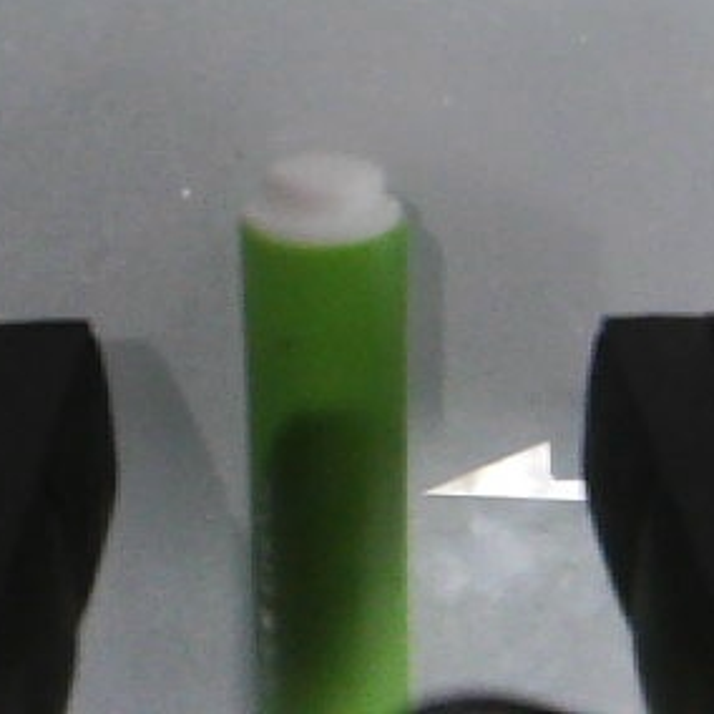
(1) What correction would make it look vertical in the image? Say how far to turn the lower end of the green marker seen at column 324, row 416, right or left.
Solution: 0°
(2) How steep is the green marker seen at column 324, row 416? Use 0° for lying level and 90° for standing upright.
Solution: 4°
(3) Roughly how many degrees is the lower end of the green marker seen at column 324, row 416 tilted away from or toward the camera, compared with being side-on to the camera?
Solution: 29° away from the camera
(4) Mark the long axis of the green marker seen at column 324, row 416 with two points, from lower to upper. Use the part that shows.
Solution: column 325, row 713 and column 324, row 154
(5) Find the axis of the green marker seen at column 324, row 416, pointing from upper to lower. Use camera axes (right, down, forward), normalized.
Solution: [-0.01, 0.90, 0.43]
